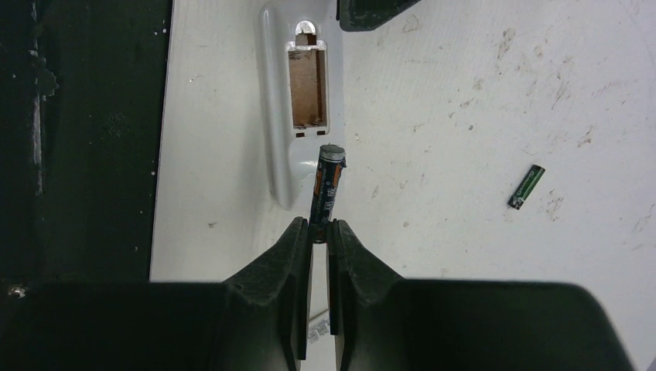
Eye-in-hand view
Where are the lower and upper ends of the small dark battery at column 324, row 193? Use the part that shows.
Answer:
column 314, row 242 and column 334, row 144
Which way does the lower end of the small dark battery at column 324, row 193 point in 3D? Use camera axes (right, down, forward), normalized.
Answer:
x=-0.19, y=0.89, z=0.42
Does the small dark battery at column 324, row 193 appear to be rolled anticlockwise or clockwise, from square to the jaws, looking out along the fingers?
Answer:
clockwise
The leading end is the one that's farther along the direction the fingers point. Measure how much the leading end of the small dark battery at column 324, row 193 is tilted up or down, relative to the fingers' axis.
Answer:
up by 66°
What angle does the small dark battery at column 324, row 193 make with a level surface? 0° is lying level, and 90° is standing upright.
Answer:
6°
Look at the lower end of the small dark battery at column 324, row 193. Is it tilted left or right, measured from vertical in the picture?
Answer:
left
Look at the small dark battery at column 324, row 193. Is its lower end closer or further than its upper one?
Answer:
further
